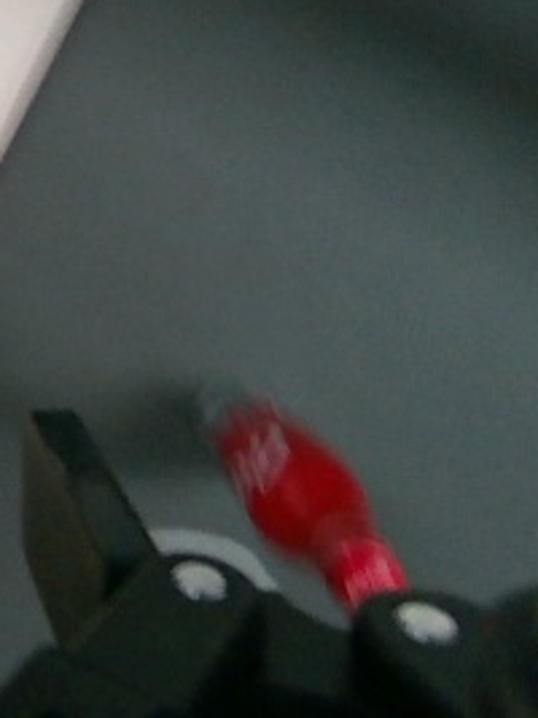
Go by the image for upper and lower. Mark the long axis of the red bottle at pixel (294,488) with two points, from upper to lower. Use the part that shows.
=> (214,390) and (386,599)
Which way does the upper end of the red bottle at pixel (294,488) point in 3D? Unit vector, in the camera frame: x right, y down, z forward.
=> [-0.44, -0.49, 0.75]
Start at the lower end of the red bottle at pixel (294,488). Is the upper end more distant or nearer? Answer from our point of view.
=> More distant
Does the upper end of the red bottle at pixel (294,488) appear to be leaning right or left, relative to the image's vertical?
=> Left
